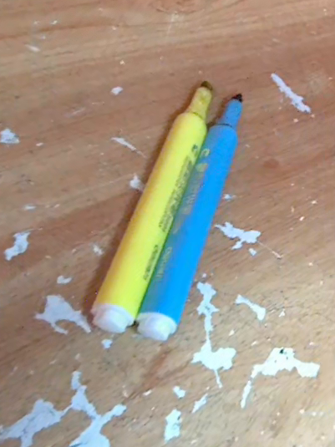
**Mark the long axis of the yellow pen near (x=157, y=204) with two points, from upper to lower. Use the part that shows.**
(x=206, y=83) and (x=107, y=331)

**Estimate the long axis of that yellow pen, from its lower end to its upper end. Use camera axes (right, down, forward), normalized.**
x=0.31, y=-0.83, z=0.47

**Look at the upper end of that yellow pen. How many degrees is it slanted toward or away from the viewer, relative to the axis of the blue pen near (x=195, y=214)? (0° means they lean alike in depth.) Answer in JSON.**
{"direction": "none", "degrees": 0}

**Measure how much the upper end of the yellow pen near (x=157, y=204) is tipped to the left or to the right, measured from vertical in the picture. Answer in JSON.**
{"direction": "right", "degrees": 22}

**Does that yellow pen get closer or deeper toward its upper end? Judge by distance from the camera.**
Deeper

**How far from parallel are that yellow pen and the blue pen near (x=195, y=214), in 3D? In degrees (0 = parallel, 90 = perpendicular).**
0°

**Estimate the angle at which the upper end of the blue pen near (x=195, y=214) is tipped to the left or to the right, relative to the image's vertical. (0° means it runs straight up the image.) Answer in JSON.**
{"direction": "right", "degrees": 19}

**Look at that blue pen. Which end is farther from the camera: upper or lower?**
Upper

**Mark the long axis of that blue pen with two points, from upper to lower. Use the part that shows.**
(x=237, y=95) and (x=151, y=339)

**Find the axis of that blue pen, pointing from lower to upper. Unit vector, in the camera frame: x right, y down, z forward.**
x=0.31, y=-0.82, z=0.47

